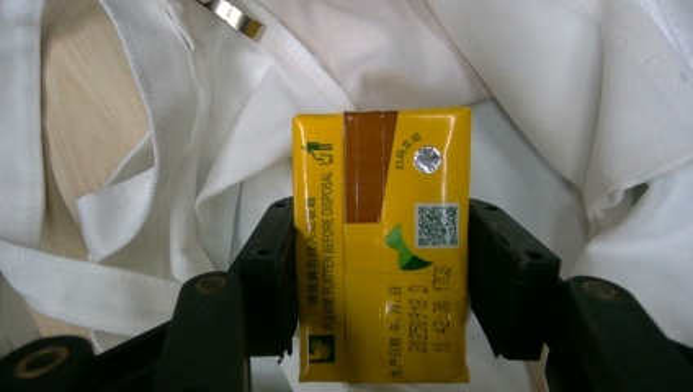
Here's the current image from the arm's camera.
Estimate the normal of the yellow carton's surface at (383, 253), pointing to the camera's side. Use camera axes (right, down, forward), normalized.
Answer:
x=-0.03, y=0.10, z=-0.99
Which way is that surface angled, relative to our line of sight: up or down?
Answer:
Down.
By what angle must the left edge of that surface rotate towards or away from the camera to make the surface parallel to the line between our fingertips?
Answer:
Turn it 2° towards the camera.
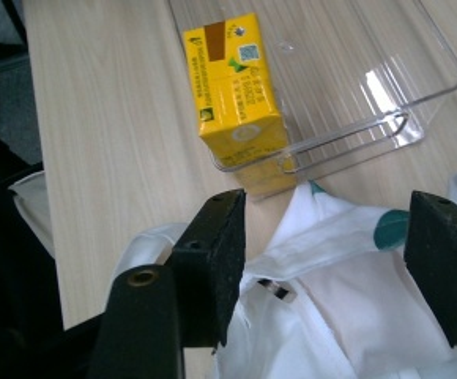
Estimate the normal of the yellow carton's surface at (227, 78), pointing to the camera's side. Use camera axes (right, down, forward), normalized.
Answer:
x=-0.28, y=-0.28, z=-0.92
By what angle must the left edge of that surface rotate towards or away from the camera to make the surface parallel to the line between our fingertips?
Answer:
Turn it 6° towards the camera.
